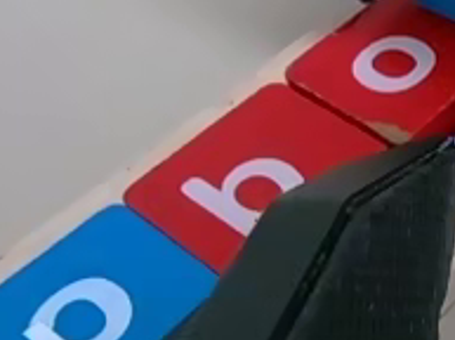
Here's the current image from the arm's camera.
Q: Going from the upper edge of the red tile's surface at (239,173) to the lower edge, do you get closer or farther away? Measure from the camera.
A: Closer
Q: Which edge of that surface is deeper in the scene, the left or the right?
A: Left
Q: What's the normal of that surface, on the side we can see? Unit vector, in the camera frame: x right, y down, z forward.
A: (-0.34, -0.63, -0.70)
